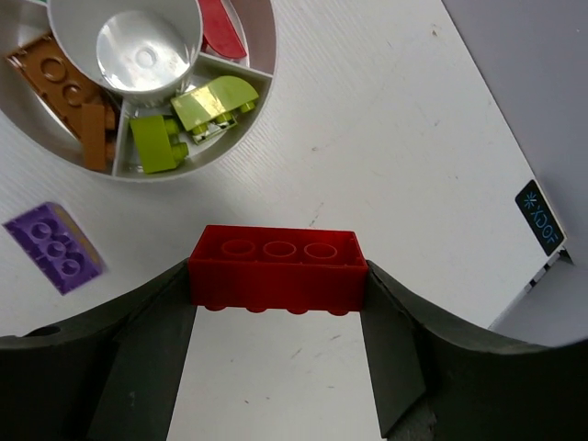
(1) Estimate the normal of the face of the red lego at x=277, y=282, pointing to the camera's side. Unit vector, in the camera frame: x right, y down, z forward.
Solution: x=0.01, y=0.43, z=-0.90
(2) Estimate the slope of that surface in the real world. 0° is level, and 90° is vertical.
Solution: 21 degrees.
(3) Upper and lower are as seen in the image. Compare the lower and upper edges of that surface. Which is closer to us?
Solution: Upper.
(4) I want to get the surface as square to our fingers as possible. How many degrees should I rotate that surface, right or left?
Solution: Turn it left by 1 degree.
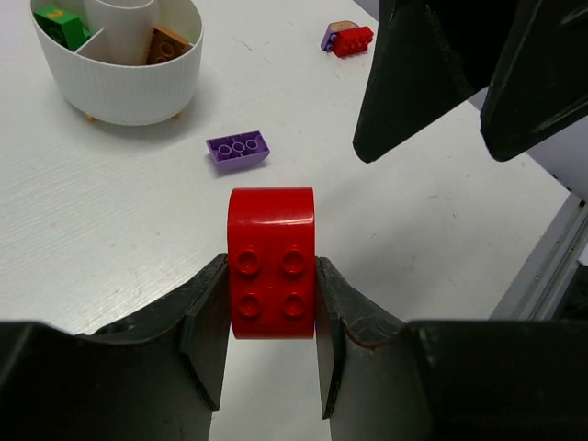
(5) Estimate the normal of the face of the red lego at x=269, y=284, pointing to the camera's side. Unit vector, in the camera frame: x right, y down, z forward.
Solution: x=0.02, y=0.18, z=-0.98
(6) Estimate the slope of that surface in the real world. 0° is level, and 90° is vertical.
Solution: 42 degrees.
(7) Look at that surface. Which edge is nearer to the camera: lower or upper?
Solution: Upper.
